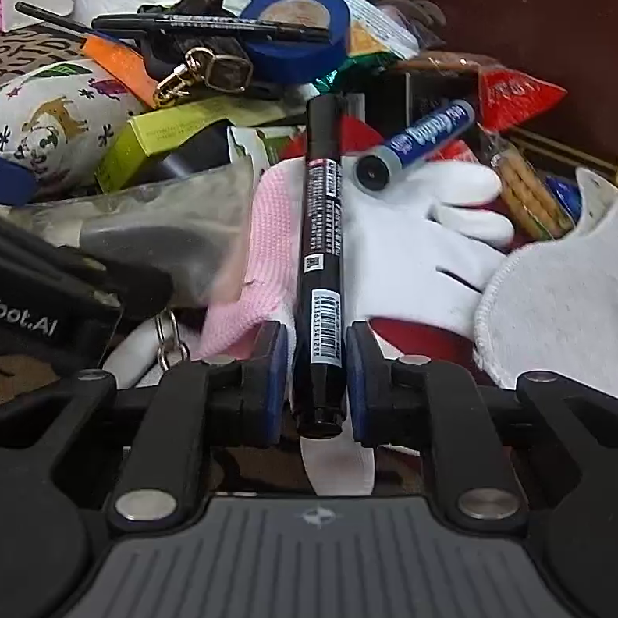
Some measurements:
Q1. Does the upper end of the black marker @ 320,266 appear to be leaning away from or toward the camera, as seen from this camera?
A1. away

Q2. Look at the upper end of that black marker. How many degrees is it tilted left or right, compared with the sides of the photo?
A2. right by 1 degree

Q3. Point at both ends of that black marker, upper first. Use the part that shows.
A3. 325,93 and 316,438

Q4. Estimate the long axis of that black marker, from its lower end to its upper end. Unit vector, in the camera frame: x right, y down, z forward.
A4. (0.03, -0.77, 0.64)

